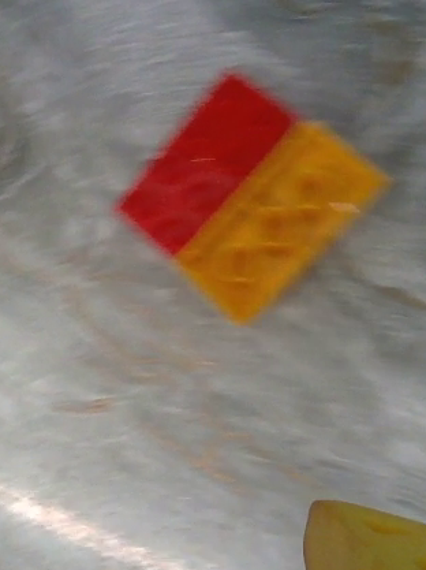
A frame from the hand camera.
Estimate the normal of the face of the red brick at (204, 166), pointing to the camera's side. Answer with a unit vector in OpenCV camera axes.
[-0.15, -0.10, -0.98]

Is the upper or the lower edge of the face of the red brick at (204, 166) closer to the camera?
The lower edge

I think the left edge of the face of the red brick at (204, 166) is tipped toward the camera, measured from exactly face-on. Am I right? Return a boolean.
False

